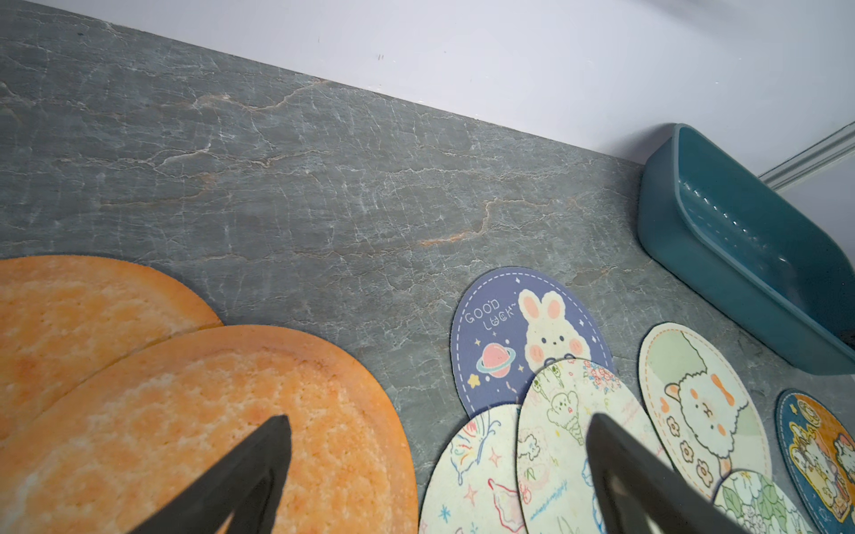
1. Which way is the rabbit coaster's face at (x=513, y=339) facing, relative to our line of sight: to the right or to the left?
right
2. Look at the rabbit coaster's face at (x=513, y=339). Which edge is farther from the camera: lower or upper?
upper
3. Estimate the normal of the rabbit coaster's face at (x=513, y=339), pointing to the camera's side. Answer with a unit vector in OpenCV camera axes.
x=0.33, y=-0.41, z=-0.85
